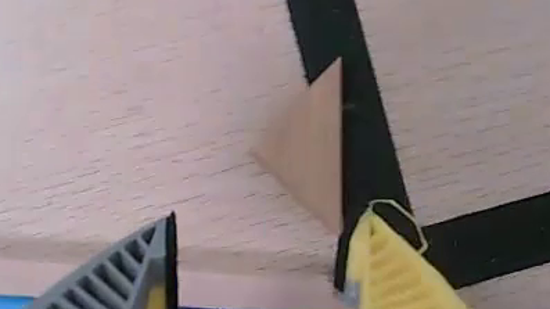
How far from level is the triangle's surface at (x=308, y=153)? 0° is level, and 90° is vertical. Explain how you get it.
Normal (right, down, forward): (0.10, -0.02, -0.99)
Up: (0.11, -0.04, -0.99)
Result: 1 degree.

